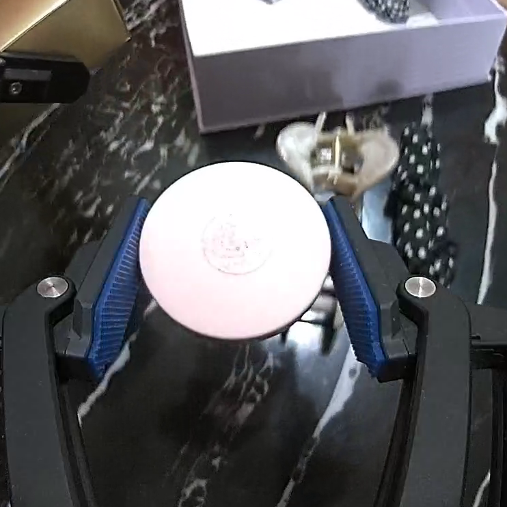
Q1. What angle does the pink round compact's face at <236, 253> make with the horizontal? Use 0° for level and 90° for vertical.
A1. 9°

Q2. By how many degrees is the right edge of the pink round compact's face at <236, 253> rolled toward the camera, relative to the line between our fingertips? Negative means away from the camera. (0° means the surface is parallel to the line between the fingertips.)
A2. 2

